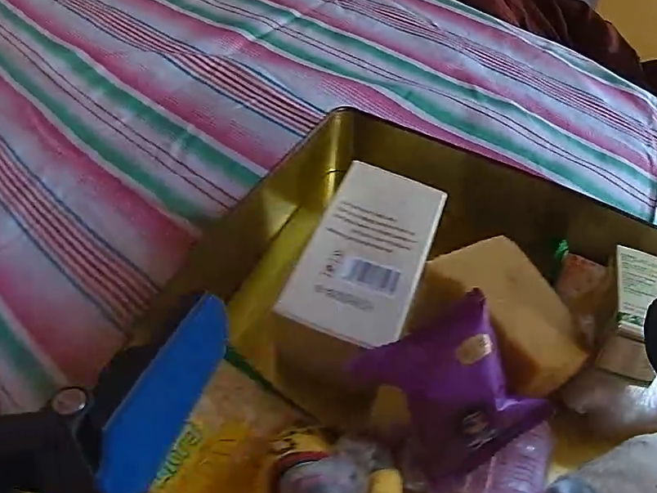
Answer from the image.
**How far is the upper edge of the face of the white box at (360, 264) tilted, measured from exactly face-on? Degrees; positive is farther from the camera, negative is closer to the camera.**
35

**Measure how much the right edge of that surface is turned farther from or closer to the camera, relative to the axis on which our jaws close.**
farther by 12°

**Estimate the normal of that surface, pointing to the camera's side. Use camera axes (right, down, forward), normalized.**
(0.07, -0.60, -0.80)

